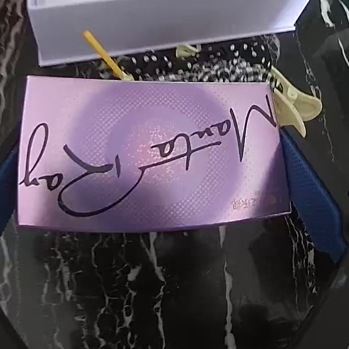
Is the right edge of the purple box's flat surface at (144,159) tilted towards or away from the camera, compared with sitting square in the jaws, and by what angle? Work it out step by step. Normal (right, down, forward): (0.23, -0.09, -0.97)
Line between the fingertips: (1.00, -0.01, 0.08)
Result: 9° away from the camera.
